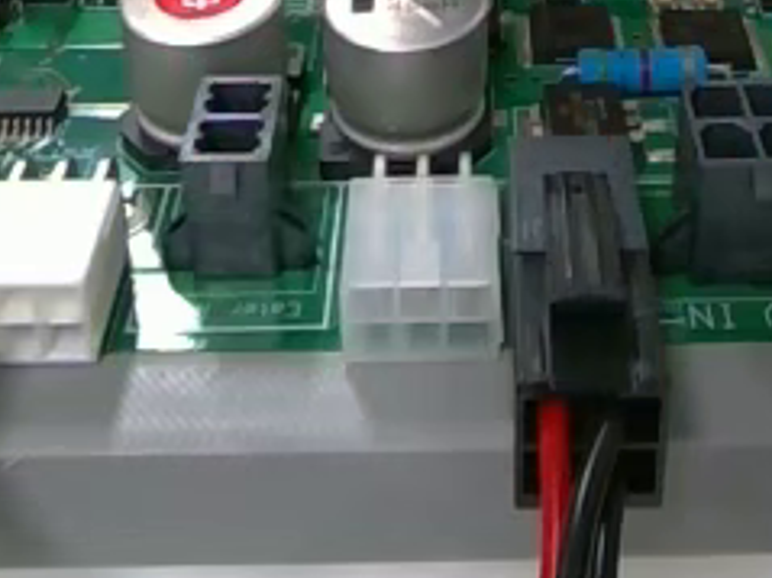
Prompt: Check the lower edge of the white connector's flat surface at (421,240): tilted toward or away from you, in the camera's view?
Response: toward me

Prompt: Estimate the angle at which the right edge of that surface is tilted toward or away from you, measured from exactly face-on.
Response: 7 deg toward me

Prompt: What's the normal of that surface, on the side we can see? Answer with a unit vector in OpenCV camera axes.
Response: (-0.11, -0.66, -0.74)

